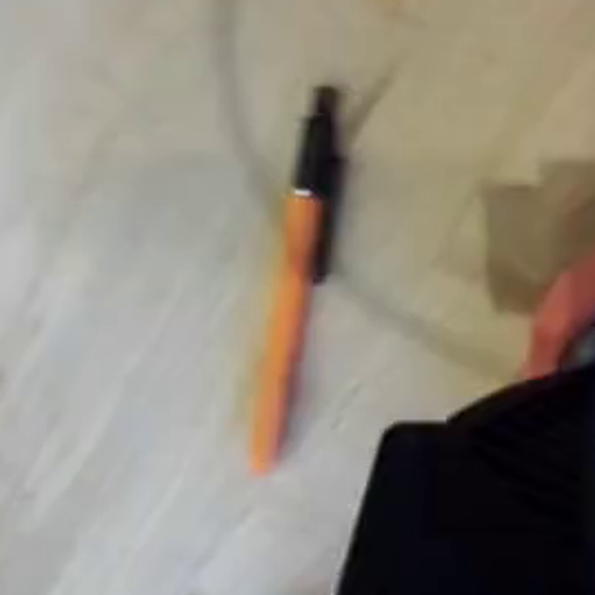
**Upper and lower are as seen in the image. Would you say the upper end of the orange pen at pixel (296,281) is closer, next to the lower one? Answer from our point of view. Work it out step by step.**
Ends: upper (337,89); lower (256,473)
Axis, lower to upper (right, down, forward): x=0.18, y=-0.88, z=-0.45
Result: yes

